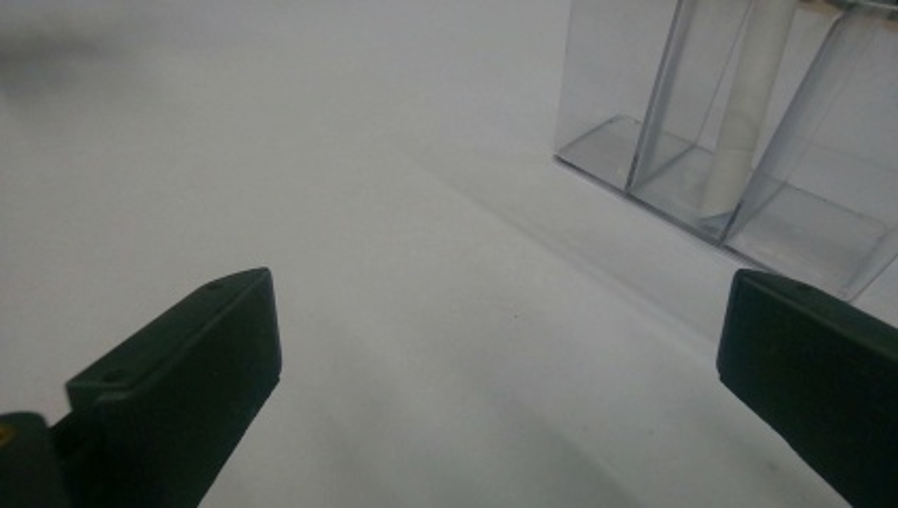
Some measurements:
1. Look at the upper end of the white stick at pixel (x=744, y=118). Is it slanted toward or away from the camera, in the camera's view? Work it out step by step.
Ends: upper (x=776, y=0); lower (x=716, y=219)
Axis, lower to upper (right, down, forward): [-0.16, -0.74, -0.65]
Result: Toward the camera
